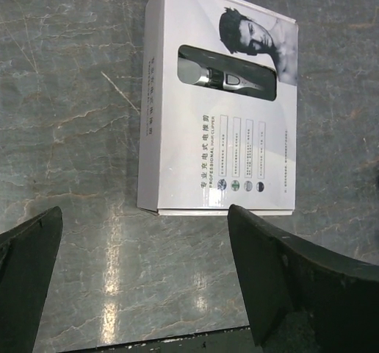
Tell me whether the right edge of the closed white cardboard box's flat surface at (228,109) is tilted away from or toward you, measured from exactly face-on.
away
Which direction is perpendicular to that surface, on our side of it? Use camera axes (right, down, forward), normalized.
(0.52, -0.02, -0.86)
